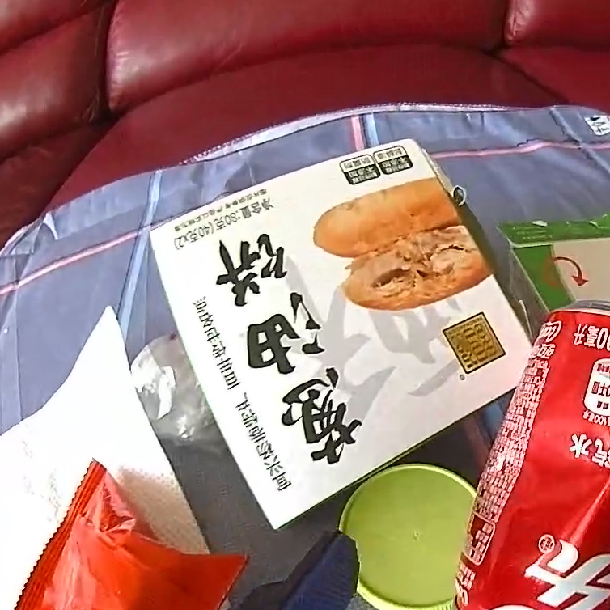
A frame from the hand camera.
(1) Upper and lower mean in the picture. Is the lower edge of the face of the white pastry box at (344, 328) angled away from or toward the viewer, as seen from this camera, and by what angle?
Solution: 19 degrees toward
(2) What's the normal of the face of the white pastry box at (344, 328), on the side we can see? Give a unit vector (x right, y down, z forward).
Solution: (0.02, -0.37, -0.93)
